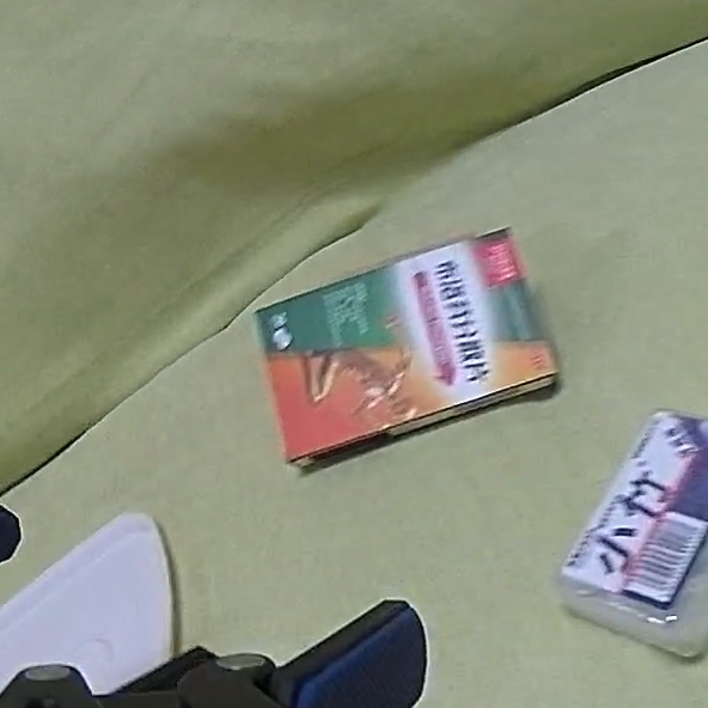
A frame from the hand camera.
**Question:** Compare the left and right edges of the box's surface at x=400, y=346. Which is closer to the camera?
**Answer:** The right edge

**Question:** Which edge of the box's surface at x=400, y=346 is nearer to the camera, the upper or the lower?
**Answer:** The lower edge

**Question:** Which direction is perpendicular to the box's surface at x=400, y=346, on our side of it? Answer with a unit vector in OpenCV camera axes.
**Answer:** [-0.28, -0.30, -0.91]

